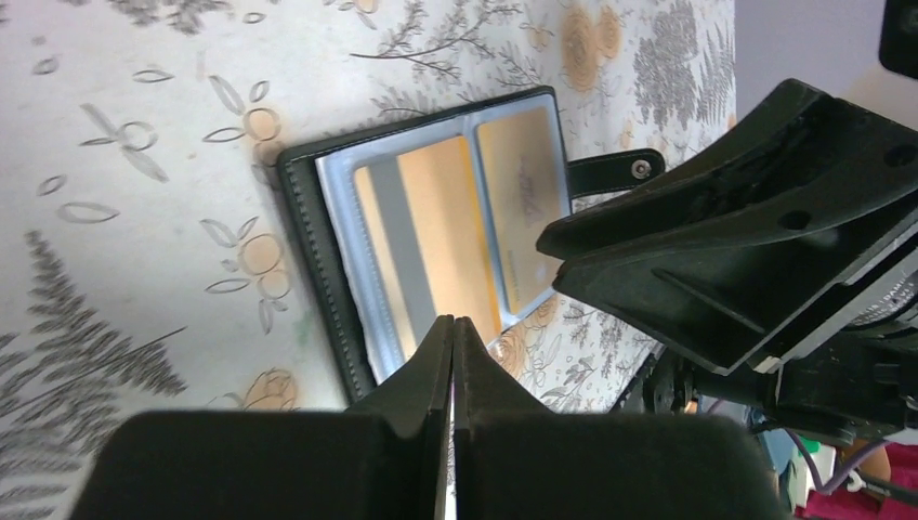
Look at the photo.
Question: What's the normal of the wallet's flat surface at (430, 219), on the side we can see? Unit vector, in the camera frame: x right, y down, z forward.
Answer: [0.76, 0.03, -0.65]

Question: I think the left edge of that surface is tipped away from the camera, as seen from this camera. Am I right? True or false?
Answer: False

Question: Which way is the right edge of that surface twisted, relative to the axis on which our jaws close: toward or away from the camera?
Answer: Away

